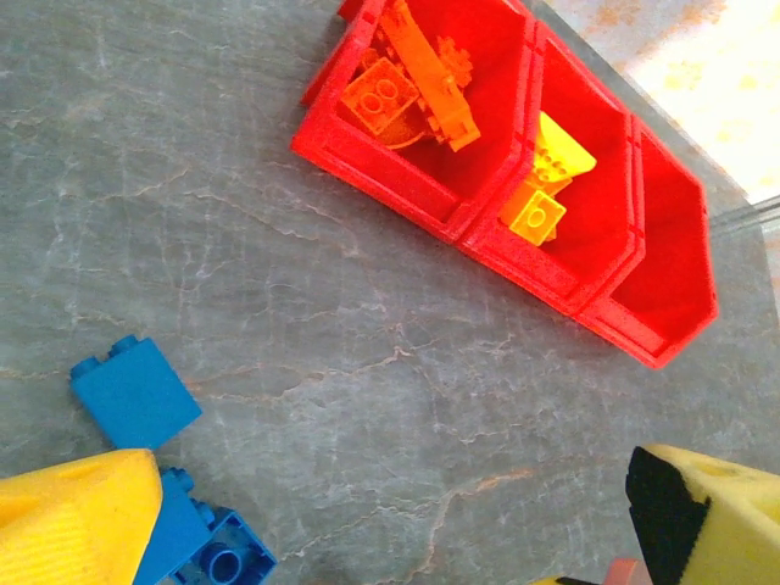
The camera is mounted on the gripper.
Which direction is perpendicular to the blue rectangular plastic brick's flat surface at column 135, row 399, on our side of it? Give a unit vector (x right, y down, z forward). (0.56, -0.25, -0.79)
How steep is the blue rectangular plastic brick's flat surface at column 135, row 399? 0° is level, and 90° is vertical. 1 degree.
